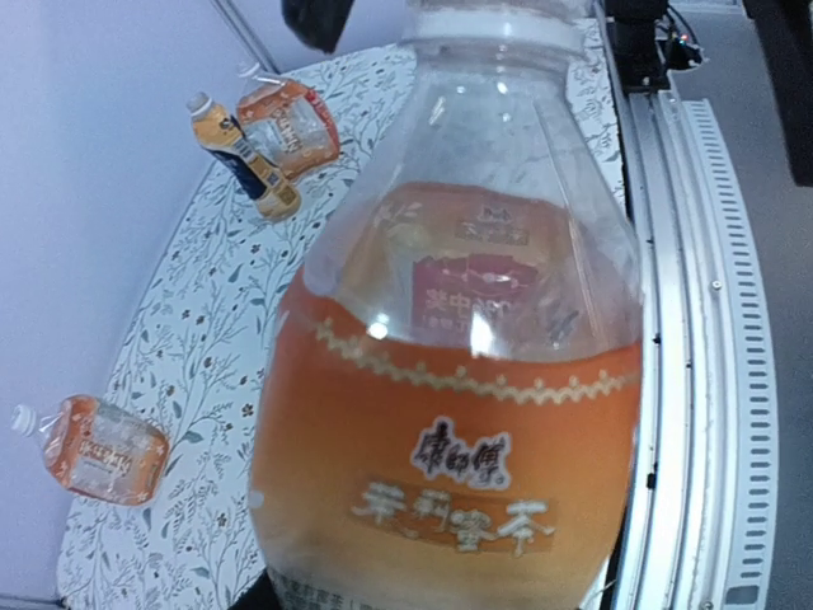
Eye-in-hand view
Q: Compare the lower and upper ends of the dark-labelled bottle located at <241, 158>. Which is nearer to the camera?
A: upper
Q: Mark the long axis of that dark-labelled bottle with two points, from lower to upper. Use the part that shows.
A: <291, 215> and <191, 100>
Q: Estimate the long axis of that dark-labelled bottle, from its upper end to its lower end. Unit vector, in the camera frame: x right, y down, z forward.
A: x=0.35, y=0.46, z=0.82
